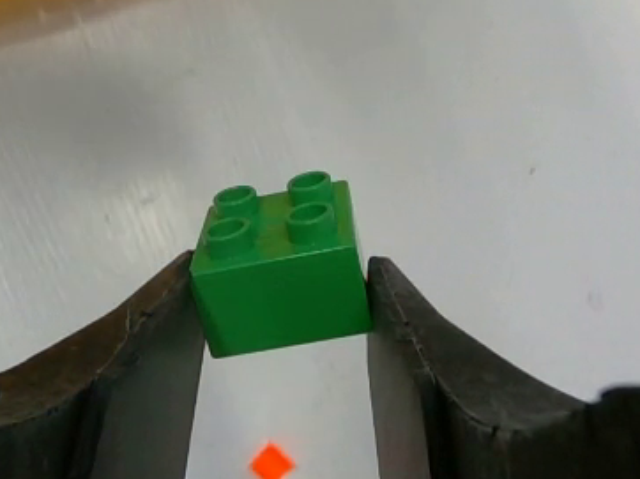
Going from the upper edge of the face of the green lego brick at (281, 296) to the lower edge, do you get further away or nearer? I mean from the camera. Further away.
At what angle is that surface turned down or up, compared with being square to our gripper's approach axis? 27° up.
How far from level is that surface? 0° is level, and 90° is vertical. 37°.
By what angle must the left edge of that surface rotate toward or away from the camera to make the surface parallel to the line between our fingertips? Turn it 2° away from the camera.
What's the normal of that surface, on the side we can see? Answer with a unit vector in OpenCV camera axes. (0.03, 0.47, -0.88)
